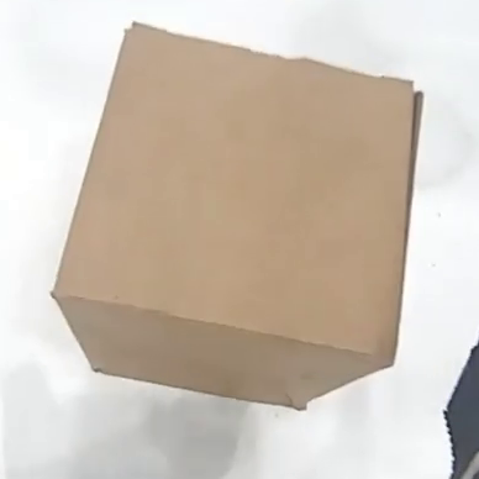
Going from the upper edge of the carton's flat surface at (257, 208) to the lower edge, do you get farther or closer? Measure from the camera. Closer.
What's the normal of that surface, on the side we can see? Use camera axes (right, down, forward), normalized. (0.13, -0.37, -0.92)
